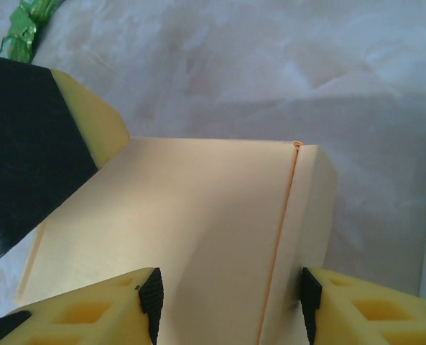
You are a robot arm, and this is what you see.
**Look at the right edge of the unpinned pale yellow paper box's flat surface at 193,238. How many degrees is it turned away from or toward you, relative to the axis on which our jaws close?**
26 deg toward me.

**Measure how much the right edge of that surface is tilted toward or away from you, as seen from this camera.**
33 deg toward me.

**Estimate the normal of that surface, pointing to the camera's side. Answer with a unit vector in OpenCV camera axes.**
(-0.49, -0.25, -0.84)

